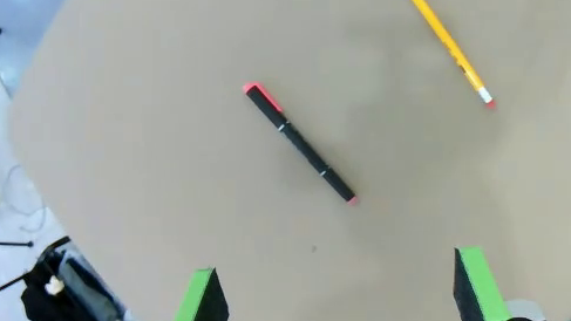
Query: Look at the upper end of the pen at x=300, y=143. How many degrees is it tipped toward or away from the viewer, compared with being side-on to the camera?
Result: 3 degrees away
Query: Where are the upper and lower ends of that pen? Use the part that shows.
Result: x=247, y=83 and x=354, y=203
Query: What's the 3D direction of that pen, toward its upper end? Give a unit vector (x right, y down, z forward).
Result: [-0.67, -0.74, 0.05]
